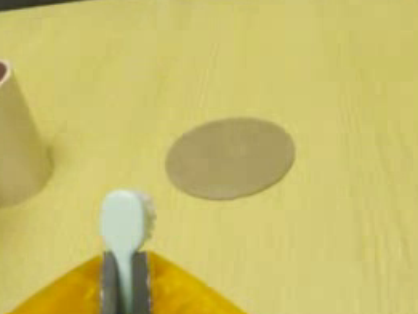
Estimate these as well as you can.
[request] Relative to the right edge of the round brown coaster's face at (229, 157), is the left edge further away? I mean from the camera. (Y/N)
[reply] Y
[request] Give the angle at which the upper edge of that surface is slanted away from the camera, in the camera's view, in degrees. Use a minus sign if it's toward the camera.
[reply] 47
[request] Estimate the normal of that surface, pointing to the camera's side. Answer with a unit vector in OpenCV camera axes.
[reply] x=-0.14, y=-0.73, z=-0.67
